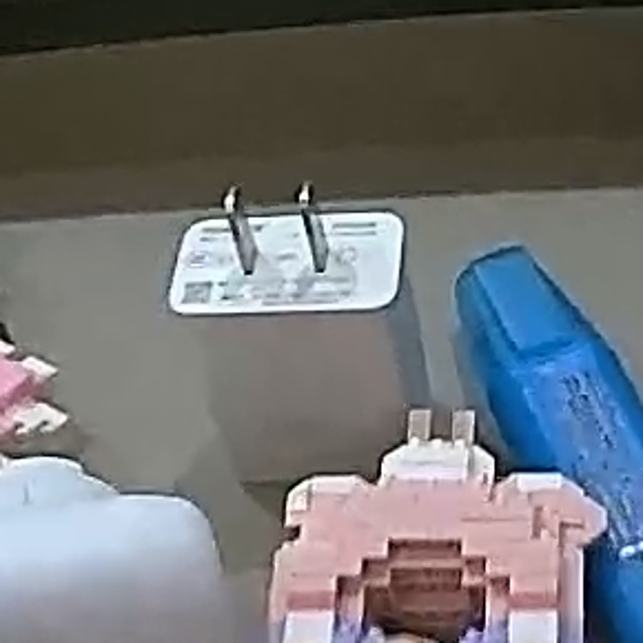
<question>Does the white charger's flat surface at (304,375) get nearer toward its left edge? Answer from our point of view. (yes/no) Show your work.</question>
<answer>Normal (right, down, forward): x=-0.14, y=0.72, z=-0.68
Result: no</answer>
